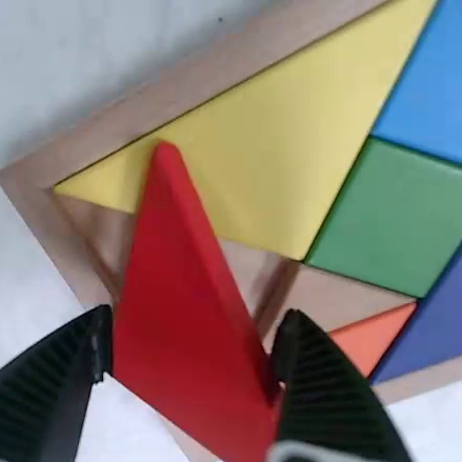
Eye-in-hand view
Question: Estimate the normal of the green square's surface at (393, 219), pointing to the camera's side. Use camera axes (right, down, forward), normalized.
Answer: [0.12, 0.42, -0.90]

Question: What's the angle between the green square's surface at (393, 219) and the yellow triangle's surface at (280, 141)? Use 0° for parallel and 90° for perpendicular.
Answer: 2 degrees.

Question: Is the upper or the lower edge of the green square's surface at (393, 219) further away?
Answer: Lower.

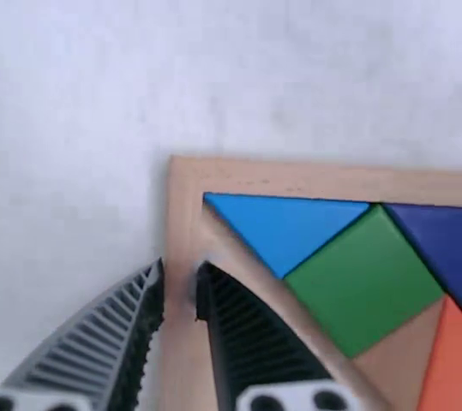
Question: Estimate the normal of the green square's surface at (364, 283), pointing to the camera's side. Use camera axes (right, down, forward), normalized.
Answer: [0.10, 0.20, -0.97]

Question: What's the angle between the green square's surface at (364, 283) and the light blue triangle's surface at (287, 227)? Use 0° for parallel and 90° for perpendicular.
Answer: 4 degrees.

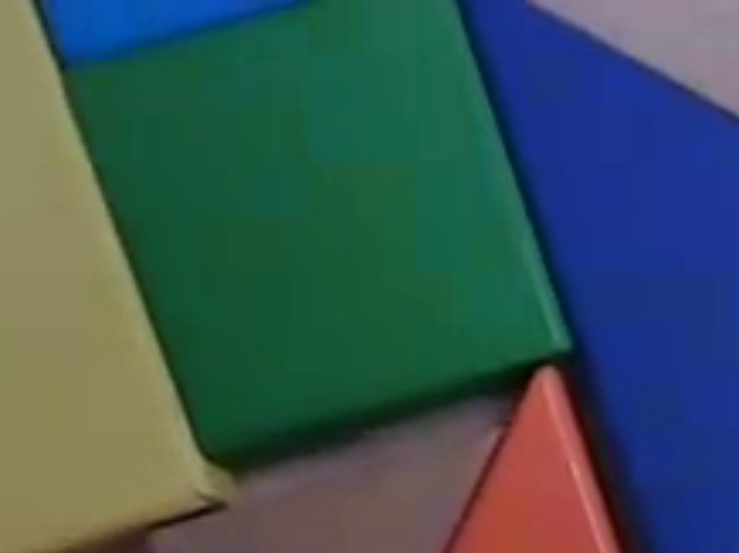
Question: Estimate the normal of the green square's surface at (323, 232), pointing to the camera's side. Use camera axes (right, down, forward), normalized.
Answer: [-0.30, -0.25, -0.92]

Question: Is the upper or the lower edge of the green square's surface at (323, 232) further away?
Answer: Upper.

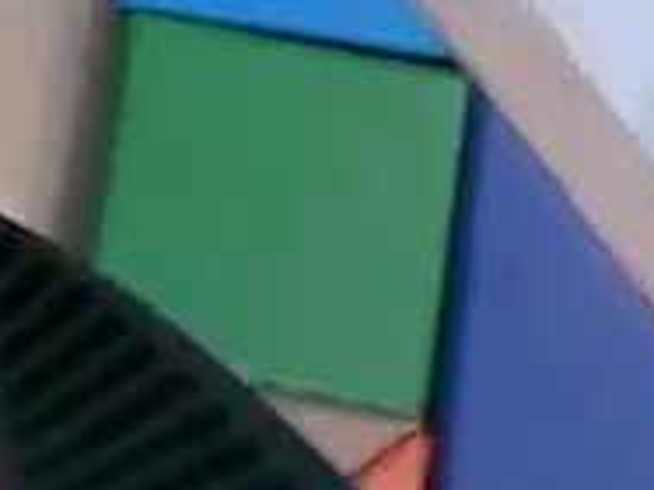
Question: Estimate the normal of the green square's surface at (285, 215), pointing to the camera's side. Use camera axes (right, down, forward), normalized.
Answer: [0.27, 0.09, -0.96]

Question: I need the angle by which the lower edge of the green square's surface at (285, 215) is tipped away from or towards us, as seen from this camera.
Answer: Away by 4 degrees.

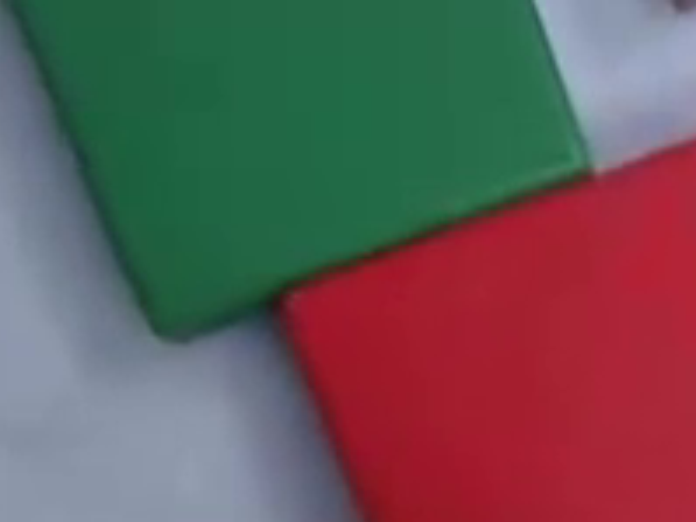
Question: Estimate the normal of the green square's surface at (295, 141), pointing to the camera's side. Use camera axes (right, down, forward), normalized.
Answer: [-0.10, -0.16, -0.98]

